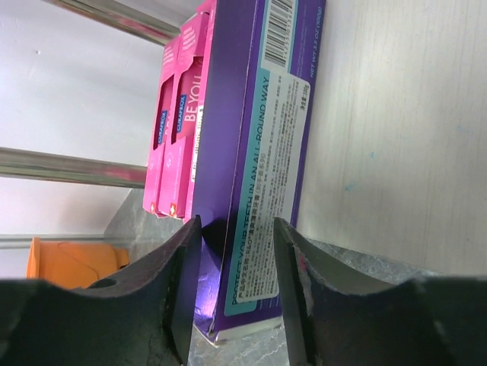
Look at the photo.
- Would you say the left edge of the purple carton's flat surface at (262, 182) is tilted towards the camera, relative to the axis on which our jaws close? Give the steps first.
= Normal (right, down, forward): x=0.53, y=0.06, z=-0.84
Line between the fingertips: x=1.00, y=-0.01, z=0.01
Result: yes
